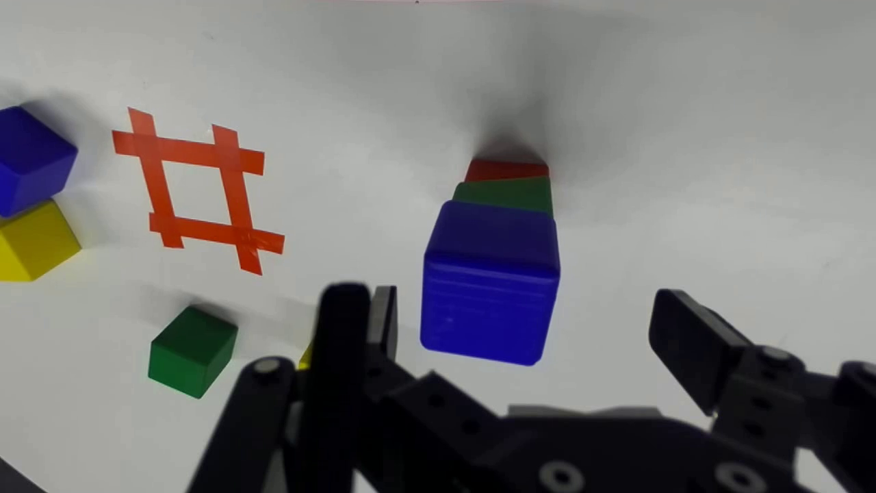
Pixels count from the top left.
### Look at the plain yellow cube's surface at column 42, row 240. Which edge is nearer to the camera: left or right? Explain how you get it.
Normal (right, down, forward): (0.98, -0.01, -0.19)
Result: the left edge

